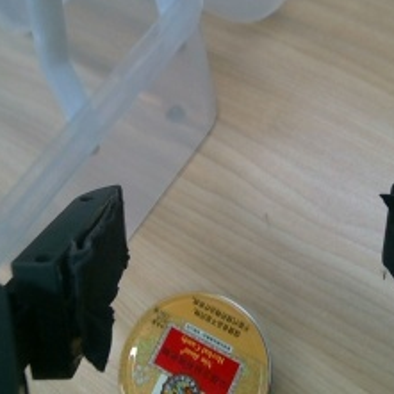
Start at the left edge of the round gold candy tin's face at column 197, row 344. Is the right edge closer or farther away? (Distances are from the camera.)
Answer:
Closer
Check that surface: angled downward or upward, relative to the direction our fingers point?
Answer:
Up
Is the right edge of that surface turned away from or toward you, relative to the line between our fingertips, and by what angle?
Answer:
Toward by 8 degrees
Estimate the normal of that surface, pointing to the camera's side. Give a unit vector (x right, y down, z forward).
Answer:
x=-0.19, y=-0.33, z=-0.92
